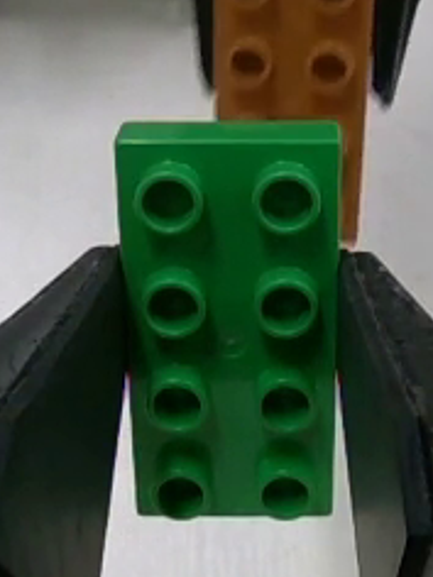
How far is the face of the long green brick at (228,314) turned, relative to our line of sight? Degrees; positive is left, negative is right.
3

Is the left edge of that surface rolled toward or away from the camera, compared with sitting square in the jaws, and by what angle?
Away by 1°

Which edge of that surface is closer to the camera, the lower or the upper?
Upper

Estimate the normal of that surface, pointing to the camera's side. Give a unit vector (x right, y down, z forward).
[-0.06, 0.45, -0.89]

